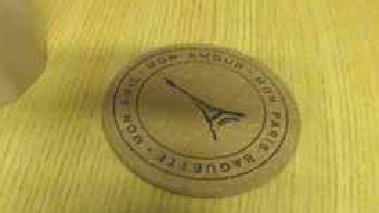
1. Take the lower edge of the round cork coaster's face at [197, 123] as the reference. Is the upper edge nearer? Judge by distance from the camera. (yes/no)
no
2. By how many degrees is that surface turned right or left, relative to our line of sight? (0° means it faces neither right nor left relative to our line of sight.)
right by 4 degrees
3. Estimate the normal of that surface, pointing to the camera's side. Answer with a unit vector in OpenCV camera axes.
[0.03, -0.60, -0.80]
